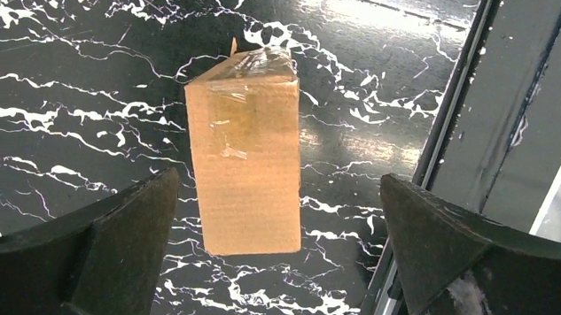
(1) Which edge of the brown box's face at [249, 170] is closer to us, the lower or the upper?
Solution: the upper edge
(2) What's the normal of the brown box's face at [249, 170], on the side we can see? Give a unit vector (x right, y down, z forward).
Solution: (0.00, 0.39, -0.92)
